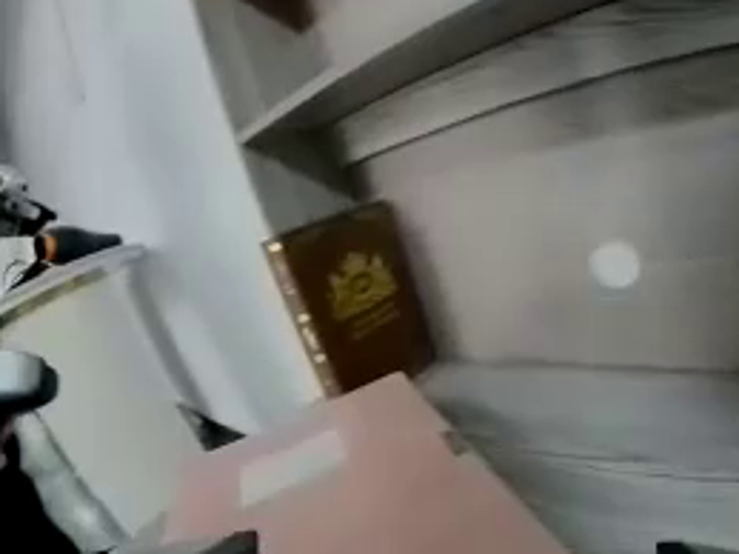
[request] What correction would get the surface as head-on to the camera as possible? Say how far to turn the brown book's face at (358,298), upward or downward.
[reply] Turn it down by 2 deg.
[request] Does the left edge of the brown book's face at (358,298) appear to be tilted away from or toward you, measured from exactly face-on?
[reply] Toward.
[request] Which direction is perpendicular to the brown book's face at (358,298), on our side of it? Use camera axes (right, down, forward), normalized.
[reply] x=0.61, y=-0.07, z=-0.79
